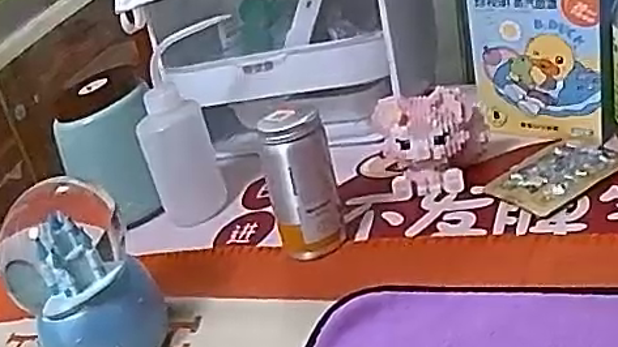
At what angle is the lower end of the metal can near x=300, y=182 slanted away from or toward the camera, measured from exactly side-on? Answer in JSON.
{"direction": "away", "degrees": 21}

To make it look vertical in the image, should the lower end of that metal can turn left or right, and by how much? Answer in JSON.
{"turn": "left", "degrees": 12}

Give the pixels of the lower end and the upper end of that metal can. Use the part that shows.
x=317, y=256 and x=285, y=107

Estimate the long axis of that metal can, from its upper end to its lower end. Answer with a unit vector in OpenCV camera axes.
(0.22, 0.91, 0.35)

